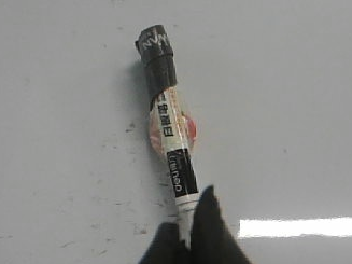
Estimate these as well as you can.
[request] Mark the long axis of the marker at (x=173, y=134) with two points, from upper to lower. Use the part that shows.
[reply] (x=150, y=26) and (x=195, y=241)
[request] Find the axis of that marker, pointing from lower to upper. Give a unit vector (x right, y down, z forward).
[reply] x=-0.20, y=-0.96, z=0.18
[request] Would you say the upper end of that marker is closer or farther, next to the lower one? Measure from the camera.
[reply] Farther.
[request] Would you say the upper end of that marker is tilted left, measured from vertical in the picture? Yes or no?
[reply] Yes.
